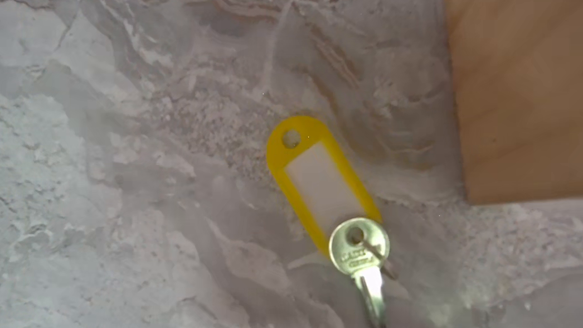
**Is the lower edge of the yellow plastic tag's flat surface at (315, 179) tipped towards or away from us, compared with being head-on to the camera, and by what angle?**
Towards us by 6°.

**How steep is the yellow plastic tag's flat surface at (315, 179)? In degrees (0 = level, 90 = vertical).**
2°.

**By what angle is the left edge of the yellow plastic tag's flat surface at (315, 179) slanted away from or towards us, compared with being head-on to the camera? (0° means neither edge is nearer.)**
Away from us by 4°.

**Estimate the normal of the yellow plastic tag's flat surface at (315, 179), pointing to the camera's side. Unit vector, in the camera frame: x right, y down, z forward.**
(-0.13, -0.14, -0.98)

